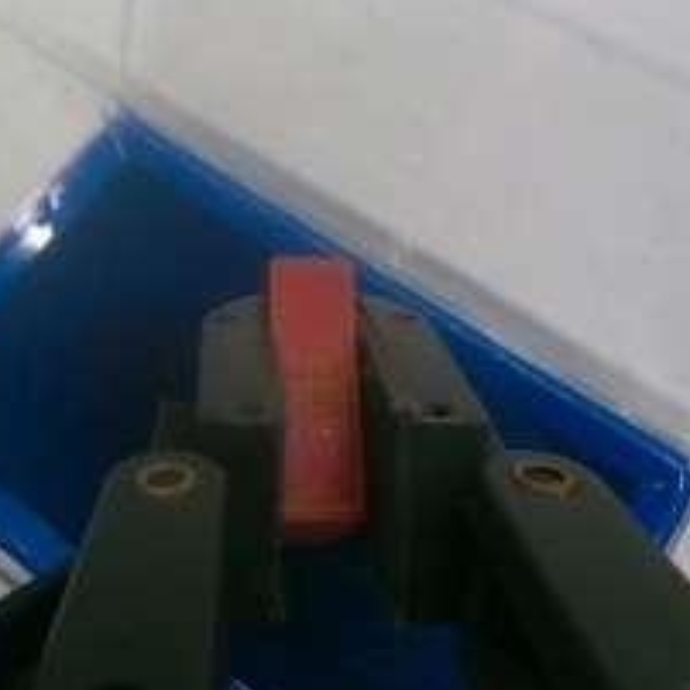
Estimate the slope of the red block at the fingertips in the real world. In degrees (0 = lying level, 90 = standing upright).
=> 3 degrees
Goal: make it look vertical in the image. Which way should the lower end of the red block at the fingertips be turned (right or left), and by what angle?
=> turn it 2 degrees left
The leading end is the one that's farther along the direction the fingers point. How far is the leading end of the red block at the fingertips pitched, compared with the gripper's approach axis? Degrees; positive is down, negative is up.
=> -47
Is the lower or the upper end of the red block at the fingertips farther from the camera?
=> the upper end
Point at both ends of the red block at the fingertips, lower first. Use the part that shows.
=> x=325, y=540 and x=315, y=257
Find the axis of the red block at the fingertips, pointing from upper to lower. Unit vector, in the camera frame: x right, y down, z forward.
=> x=0.05, y=0.92, z=-0.40
